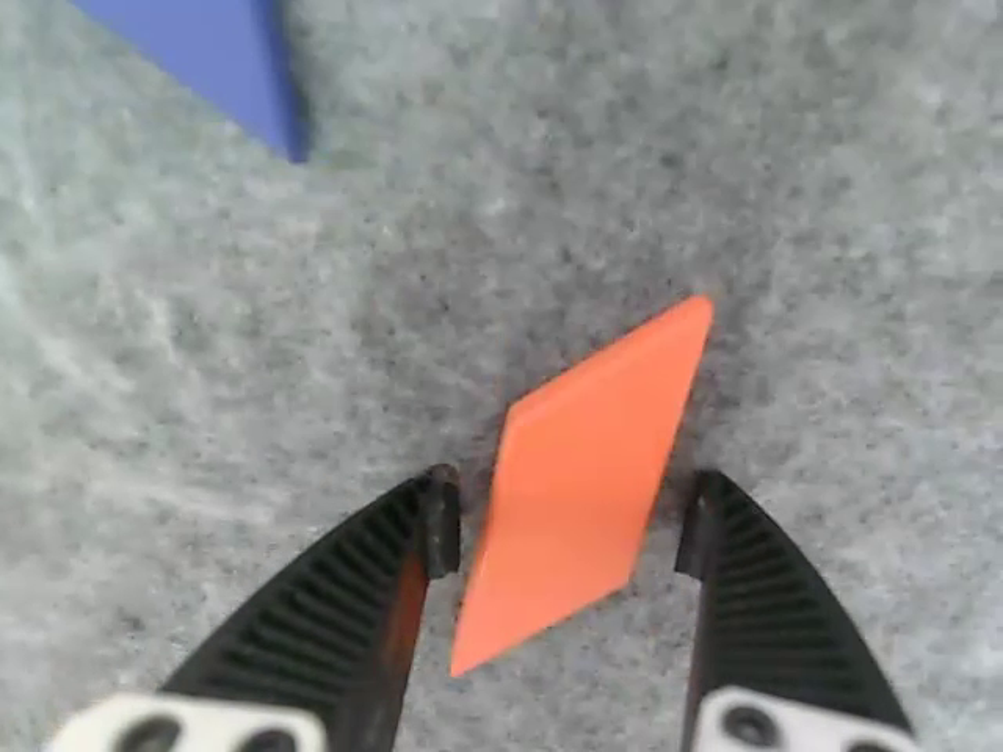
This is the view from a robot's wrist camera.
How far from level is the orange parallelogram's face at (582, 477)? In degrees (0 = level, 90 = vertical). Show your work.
Normal (right, down, forward): [0.05, 0.32, -0.94]
Up: [-0.01, 0.29, -0.96]
Result: 4°.

